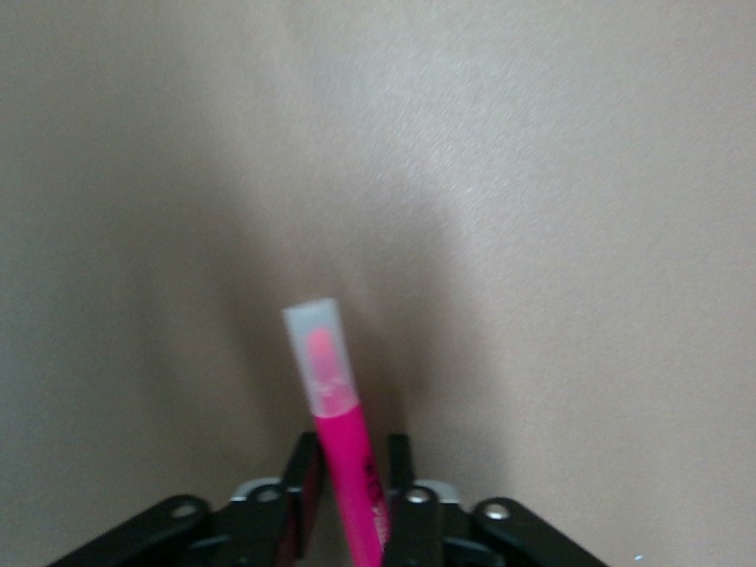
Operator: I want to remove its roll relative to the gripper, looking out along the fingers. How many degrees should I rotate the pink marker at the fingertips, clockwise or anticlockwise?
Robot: turn it 13 degrees clockwise
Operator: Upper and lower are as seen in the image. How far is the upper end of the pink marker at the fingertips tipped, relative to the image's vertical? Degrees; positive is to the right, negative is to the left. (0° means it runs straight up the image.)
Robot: -15
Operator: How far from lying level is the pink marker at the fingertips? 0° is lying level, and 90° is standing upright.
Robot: 3 degrees
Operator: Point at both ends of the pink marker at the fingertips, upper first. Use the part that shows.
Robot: 308,303 and 377,566
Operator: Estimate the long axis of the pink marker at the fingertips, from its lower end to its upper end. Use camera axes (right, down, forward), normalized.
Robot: [-0.24, -0.97, -0.05]
